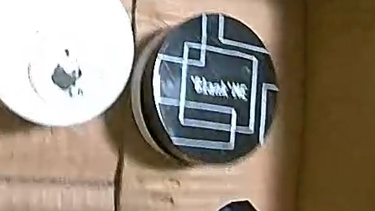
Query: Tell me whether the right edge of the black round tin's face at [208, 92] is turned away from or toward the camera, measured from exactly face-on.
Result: Away from the camera
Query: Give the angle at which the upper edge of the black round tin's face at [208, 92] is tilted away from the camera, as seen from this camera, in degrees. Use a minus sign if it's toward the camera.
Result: 6
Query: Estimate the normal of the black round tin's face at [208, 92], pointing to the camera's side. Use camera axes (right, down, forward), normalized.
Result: x=0.46, y=-0.07, z=-0.88
